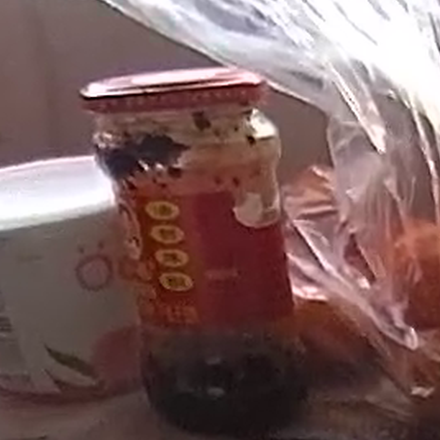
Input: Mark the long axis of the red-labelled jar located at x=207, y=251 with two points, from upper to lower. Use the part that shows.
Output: x=179, y=69 and x=225, y=436
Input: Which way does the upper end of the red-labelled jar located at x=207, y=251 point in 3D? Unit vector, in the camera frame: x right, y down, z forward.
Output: (-0.07, -0.97, -0.24)
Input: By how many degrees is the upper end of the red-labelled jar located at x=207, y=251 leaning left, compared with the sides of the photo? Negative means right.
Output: 7
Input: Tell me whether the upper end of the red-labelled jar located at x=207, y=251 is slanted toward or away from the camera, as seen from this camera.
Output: toward the camera
